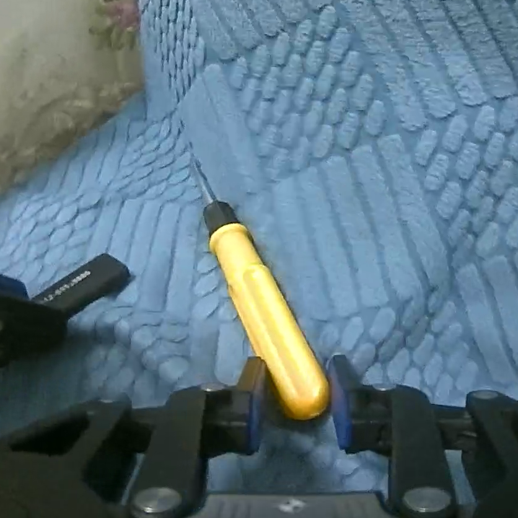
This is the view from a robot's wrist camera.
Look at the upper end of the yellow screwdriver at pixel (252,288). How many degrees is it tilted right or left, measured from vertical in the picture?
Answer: 26 degrees left.
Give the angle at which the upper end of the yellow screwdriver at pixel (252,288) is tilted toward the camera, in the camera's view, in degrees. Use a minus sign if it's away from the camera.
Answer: -49
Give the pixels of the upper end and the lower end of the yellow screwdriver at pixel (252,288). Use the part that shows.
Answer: (191,158) and (315,416)
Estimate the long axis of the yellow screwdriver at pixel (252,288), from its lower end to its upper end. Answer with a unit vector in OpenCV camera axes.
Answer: x=-0.32, y=-0.62, z=0.72
